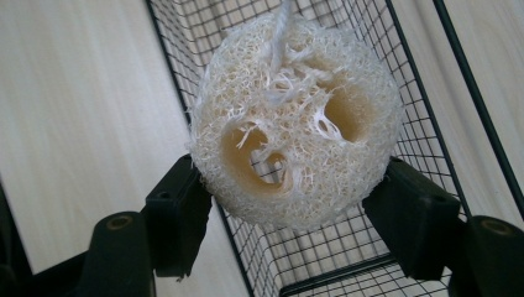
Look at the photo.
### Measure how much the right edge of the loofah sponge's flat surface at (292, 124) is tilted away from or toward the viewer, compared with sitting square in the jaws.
3° toward the viewer

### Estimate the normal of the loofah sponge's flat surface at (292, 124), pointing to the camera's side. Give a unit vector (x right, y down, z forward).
x=-0.04, y=0.06, z=-1.00

